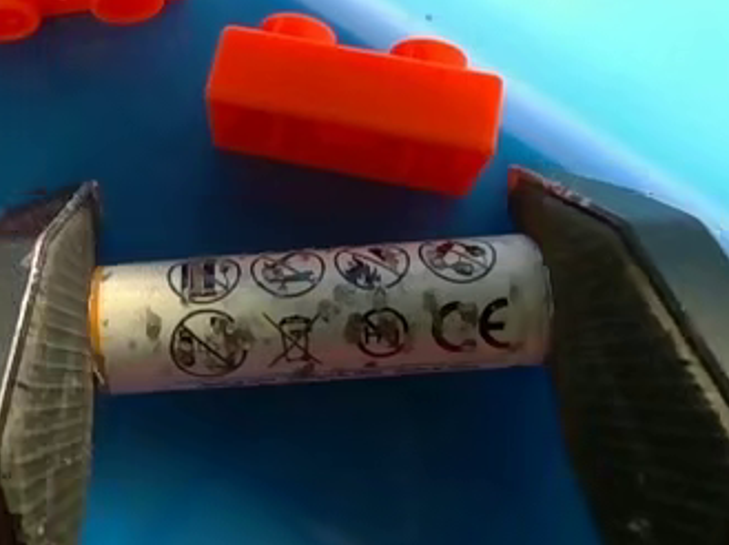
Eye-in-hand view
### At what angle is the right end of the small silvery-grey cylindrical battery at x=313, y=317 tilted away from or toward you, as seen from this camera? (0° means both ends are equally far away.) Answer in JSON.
{"direction": "away", "degrees": 2}

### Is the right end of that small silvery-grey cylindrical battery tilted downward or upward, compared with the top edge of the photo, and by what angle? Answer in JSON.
{"direction": "up", "degrees": 3}

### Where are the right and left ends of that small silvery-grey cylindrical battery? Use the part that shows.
x=550, y=303 and x=91, y=329

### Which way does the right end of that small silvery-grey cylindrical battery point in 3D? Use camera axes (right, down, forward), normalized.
x=0.99, y=-0.07, z=0.09

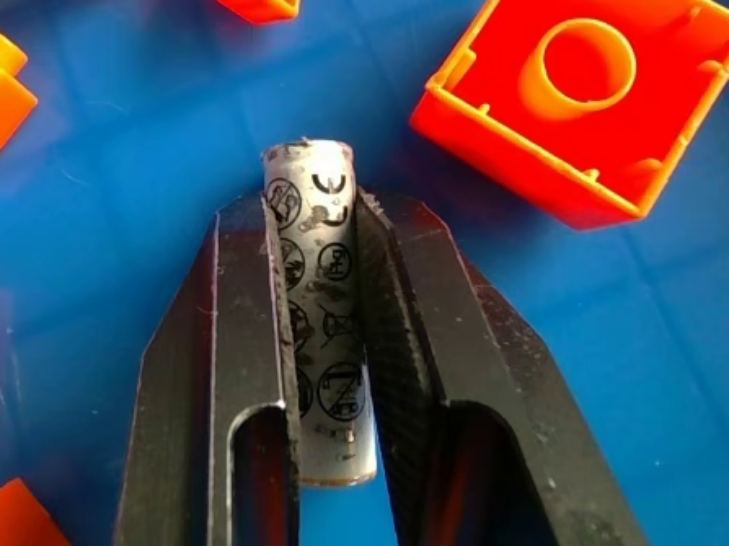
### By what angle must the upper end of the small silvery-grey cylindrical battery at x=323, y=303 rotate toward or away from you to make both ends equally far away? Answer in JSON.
{"turn": "away", "degrees": 4}

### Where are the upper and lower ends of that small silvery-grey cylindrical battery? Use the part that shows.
x=306, y=140 and x=341, y=485

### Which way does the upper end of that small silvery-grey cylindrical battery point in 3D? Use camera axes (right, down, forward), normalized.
x=-0.10, y=-1.00, z=-0.03

